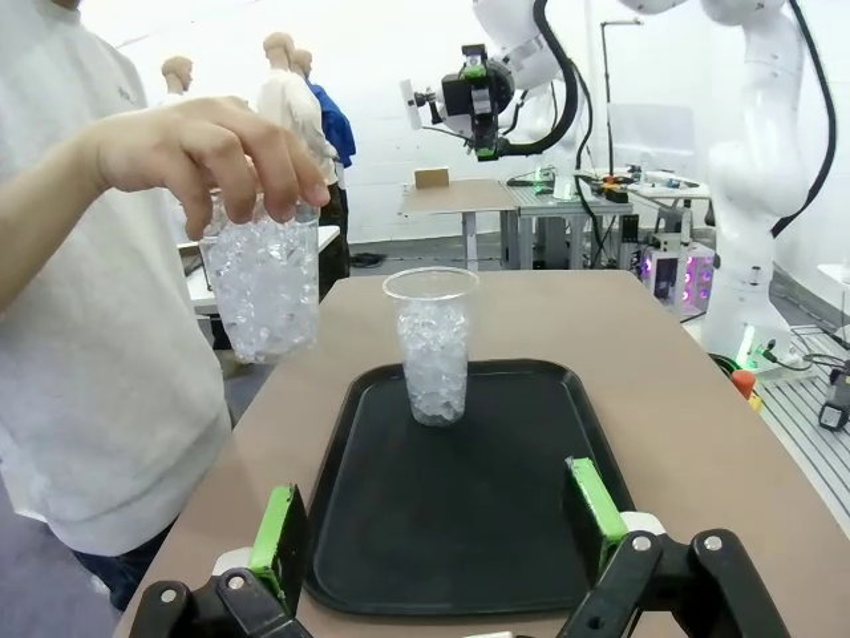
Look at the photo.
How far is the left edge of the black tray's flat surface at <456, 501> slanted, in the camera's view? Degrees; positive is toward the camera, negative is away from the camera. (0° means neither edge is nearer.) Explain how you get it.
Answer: Normal (right, down, forward): [-0.06, -0.91, -0.41]
Result: -2
